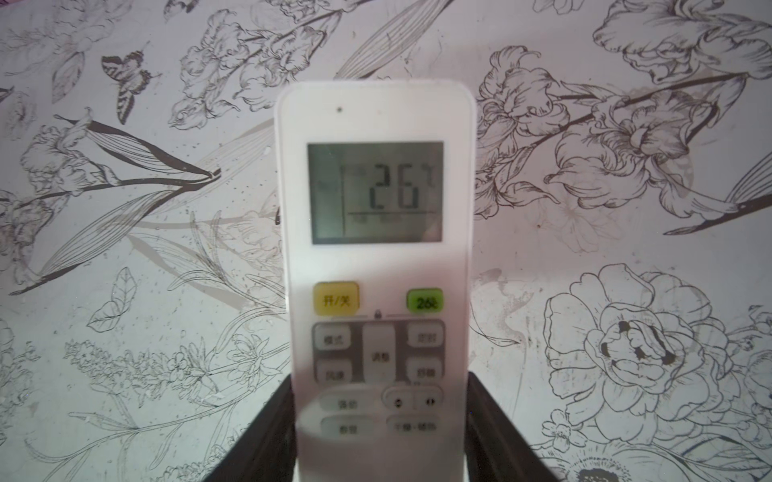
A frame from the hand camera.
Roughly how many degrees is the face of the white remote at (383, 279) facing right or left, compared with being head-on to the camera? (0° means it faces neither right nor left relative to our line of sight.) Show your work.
Normal (right, down, forward): [0.04, 0.14, -0.99]
Result: 2 degrees right
